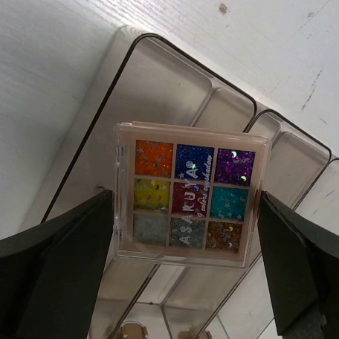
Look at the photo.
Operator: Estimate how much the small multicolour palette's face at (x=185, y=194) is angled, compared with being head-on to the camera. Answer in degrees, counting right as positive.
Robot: 0
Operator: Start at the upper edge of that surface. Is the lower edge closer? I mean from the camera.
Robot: no
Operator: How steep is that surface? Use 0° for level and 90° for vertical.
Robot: 23°
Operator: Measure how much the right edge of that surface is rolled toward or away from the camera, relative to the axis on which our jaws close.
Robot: away from the camera by 3°
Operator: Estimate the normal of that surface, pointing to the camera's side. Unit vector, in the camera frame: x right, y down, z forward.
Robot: [-0.05, 0.28, -0.96]
